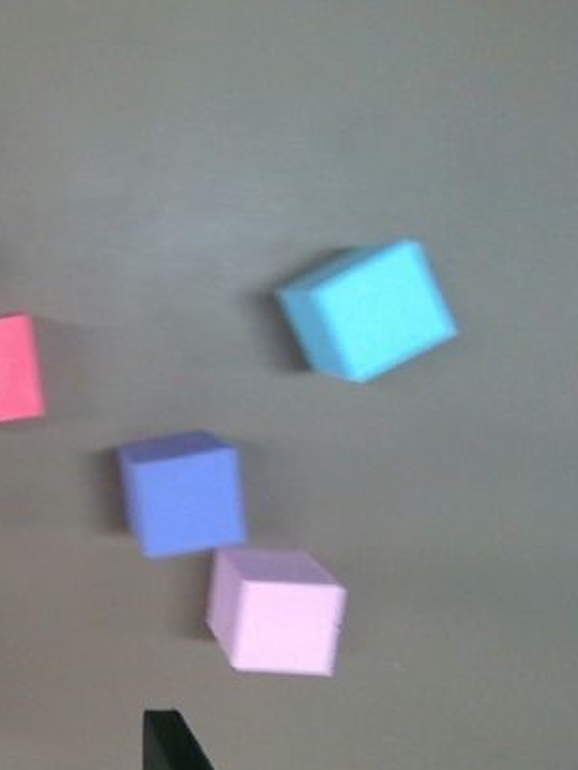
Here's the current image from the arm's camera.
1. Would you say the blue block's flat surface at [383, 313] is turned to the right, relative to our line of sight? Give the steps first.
Normal (right, down, forward): x=0.31, y=0.13, z=-0.94
Result: Yes
